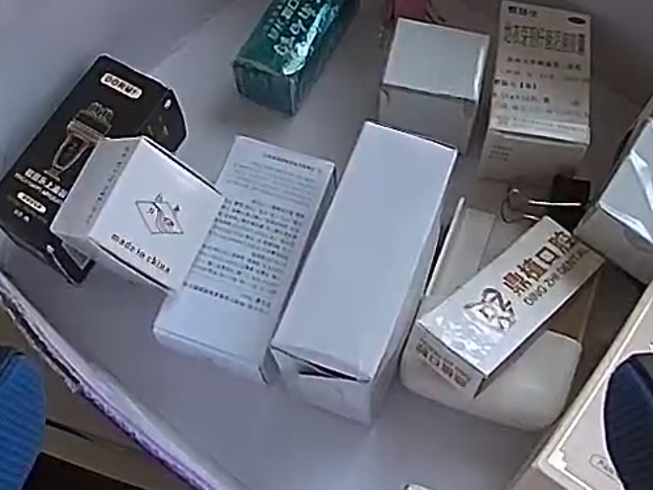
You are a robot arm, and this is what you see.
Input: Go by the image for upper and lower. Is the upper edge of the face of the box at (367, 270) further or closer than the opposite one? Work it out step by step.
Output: Normal (right, down, forward): [-0.03, -0.40, -0.92]
Result: Further.
